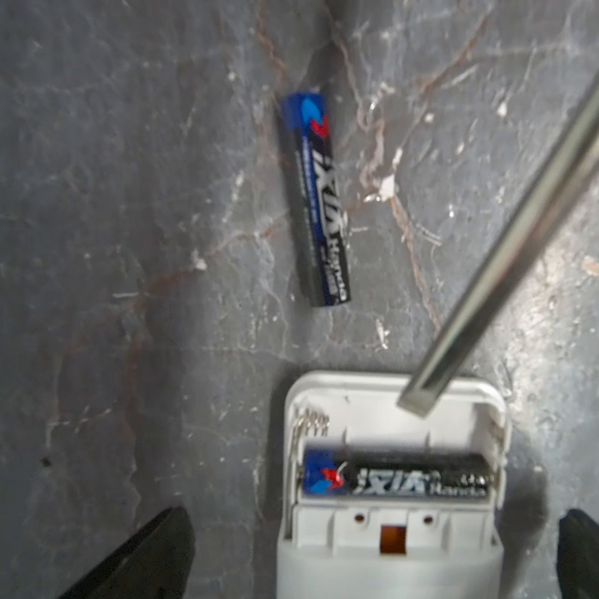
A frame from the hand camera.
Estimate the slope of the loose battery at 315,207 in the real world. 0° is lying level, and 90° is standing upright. 0 degrees.
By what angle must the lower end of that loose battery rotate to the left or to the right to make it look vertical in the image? Turn it 8 degrees to the left.
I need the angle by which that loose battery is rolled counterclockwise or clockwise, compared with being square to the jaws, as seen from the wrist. 7 degrees counterclockwise.
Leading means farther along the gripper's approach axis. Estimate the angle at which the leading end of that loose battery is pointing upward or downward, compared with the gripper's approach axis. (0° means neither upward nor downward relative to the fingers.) 73 degrees upward.
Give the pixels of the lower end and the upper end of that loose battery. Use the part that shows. 328,306 and 300,91
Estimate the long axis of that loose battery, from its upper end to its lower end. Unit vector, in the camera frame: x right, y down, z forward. x=0.15, y=0.99, z=0.08
